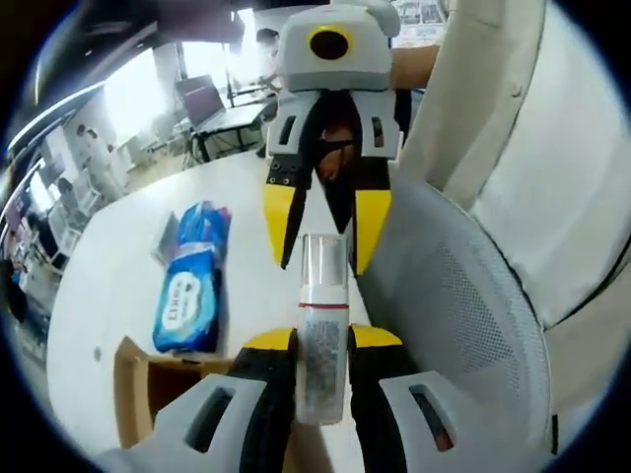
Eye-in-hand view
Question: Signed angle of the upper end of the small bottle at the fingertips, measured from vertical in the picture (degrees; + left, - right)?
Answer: -2

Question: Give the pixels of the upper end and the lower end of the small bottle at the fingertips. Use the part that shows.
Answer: (325, 234) and (320, 424)

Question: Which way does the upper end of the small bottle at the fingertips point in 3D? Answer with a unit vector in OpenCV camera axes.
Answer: (0.04, -0.94, 0.35)

